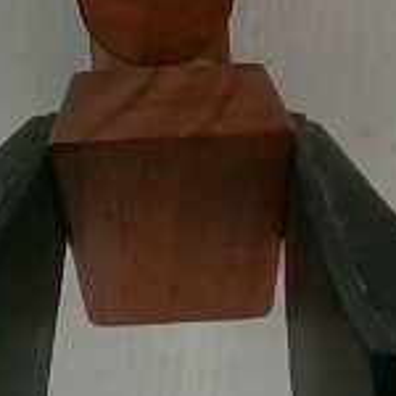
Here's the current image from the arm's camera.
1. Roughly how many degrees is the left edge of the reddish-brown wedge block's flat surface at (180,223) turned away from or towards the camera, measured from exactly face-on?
towards by 3 degrees
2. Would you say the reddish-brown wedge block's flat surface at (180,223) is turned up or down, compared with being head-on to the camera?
down
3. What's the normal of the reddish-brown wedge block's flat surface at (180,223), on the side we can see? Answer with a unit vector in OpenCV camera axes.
(0.04, 0.84, -0.54)
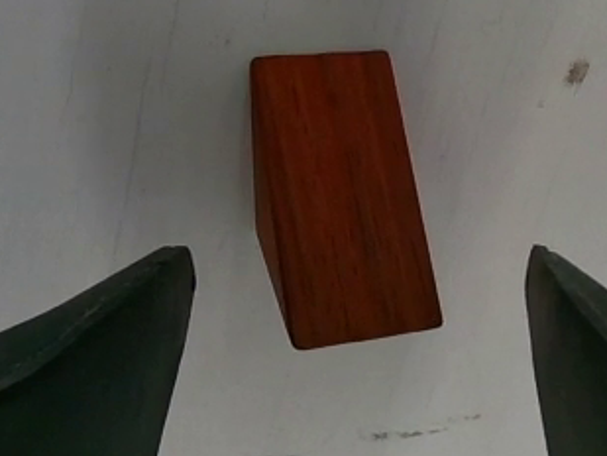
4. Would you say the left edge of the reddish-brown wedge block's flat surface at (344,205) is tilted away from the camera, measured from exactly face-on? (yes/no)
no
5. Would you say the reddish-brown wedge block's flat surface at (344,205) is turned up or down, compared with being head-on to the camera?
up
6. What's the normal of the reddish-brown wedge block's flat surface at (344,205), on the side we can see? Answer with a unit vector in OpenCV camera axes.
(0.12, -0.24, -0.96)
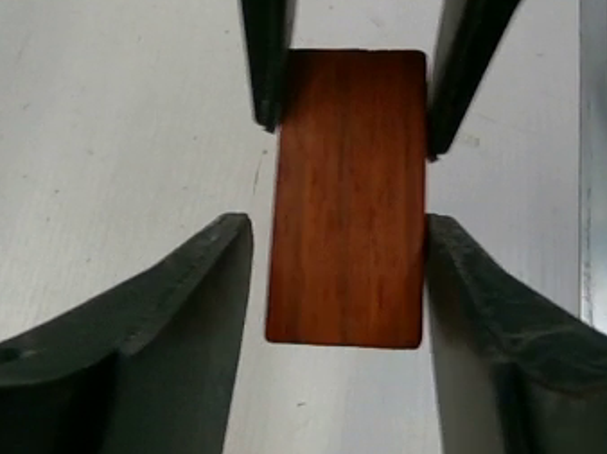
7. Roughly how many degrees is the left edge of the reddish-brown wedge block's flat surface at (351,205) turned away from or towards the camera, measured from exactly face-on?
away by 4 degrees
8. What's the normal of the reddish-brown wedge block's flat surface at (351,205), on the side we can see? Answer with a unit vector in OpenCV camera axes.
(-0.13, -0.17, -0.98)
